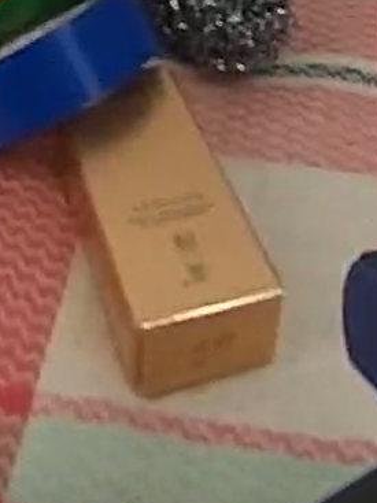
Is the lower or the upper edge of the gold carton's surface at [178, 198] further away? upper
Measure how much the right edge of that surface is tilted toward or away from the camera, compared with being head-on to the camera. toward by 3 deg
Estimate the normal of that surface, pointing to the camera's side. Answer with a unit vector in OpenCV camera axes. (-0.02, -0.67, -0.74)
